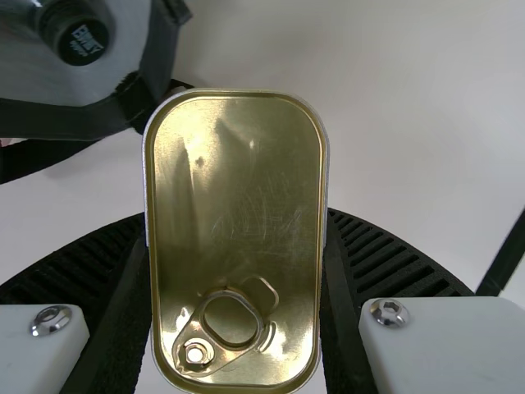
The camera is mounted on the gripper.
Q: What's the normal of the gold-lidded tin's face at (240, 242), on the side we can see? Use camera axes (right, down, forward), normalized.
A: [0.00, 0.07, -1.00]
